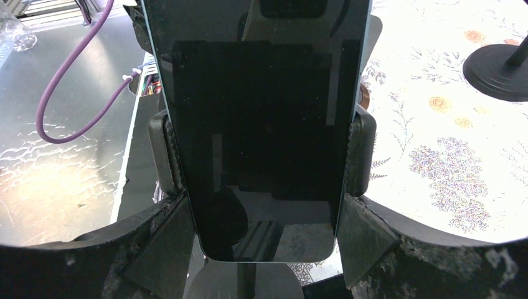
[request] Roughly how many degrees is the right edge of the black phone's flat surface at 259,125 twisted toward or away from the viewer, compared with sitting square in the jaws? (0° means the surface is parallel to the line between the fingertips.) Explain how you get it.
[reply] Normal (right, down, forward): x=-0.05, y=0.48, z=-0.88
Line between the fingertips: x=1.00, y=-0.01, z=-0.02
Result: Toward by 2°
